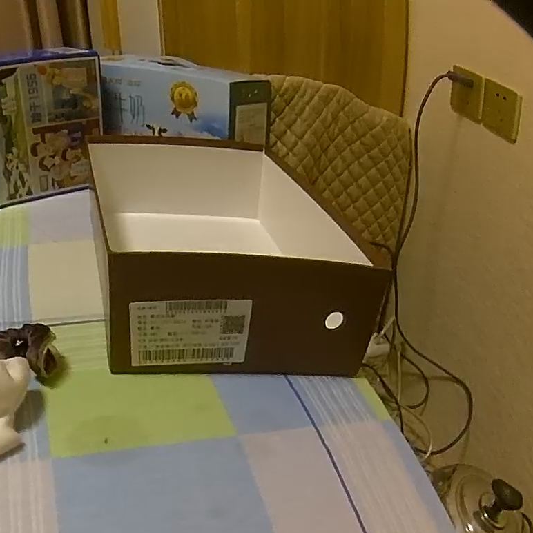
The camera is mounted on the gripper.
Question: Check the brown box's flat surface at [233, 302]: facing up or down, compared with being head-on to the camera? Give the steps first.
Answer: Normal (right, down, forward): x=0.31, y=0.48, z=-0.82
Result: down

